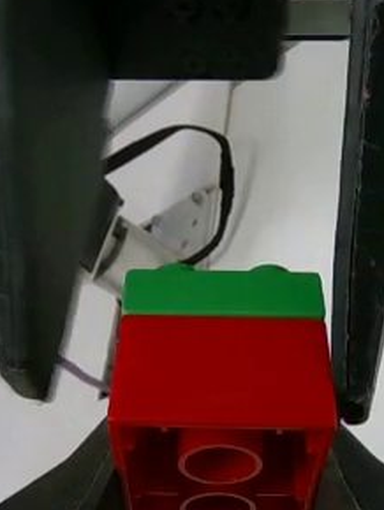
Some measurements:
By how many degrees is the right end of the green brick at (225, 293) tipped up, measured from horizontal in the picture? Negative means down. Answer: -1
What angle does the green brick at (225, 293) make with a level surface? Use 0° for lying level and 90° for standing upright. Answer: 46°
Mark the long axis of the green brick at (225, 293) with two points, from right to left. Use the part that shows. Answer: (325, 295) and (124, 291)
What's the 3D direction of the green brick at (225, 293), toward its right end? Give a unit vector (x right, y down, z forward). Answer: (1.00, 0.02, -0.03)
